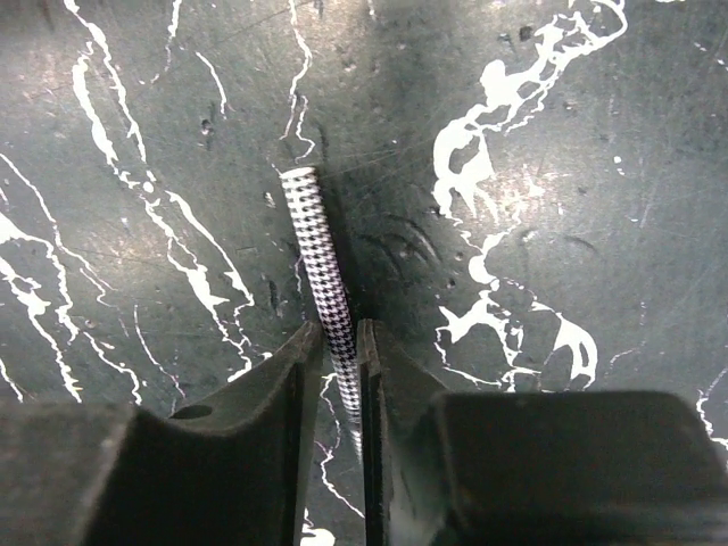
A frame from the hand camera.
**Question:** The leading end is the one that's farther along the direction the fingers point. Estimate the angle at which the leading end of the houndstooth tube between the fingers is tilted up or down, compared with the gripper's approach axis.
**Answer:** 64 degrees up

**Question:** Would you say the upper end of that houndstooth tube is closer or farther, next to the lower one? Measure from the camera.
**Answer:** closer

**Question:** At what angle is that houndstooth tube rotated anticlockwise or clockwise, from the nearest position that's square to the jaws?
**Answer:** 12 degrees anticlockwise

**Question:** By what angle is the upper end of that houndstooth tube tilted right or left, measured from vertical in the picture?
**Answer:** 13 degrees left

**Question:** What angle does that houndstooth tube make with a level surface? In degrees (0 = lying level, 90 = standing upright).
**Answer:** 2 degrees

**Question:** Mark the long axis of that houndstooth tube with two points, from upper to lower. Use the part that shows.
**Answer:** [299, 168] and [365, 457]

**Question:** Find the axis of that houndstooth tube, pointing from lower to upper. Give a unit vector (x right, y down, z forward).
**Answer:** [-0.17, -0.90, -0.40]

